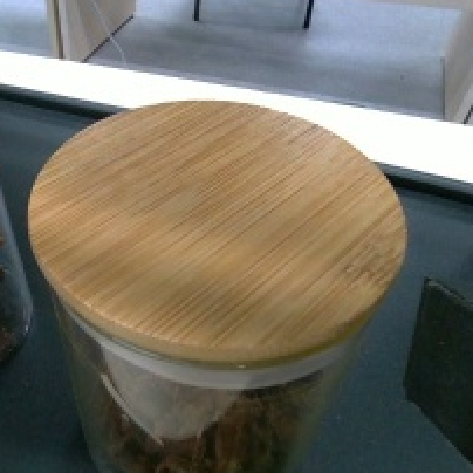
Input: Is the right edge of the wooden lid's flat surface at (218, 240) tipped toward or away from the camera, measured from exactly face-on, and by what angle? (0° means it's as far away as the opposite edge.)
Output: 9° away
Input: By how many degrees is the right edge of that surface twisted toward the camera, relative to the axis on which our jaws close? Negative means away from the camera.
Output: 2
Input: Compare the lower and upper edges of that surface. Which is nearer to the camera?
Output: lower
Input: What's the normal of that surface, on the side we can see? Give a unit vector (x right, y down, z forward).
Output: [0.13, -0.71, -0.70]
